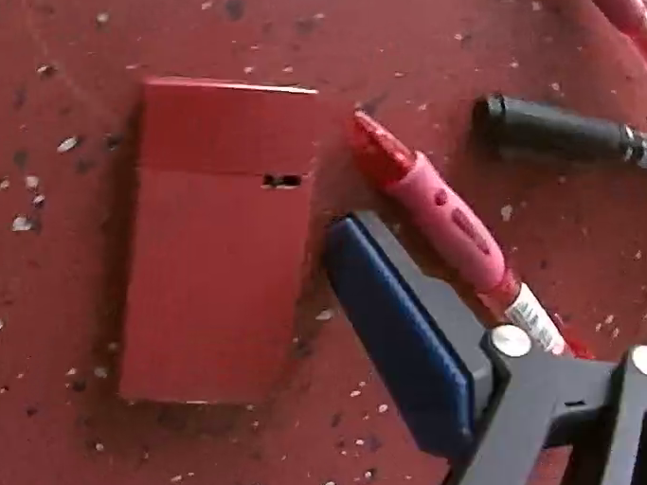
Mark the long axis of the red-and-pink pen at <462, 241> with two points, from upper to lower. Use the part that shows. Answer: <349, 121> and <564, 363>
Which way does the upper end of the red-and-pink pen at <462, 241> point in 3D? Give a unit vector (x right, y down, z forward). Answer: x=-0.66, y=-0.61, z=-0.45
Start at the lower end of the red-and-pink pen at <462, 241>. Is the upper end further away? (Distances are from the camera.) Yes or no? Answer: no
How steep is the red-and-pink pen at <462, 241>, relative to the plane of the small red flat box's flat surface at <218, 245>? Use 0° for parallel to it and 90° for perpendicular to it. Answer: 3°
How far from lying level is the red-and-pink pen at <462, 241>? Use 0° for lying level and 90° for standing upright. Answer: 2°
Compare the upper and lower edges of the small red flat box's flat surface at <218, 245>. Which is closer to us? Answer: upper
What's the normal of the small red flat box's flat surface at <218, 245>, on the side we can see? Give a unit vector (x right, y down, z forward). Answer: x=0.27, y=0.30, z=-0.92
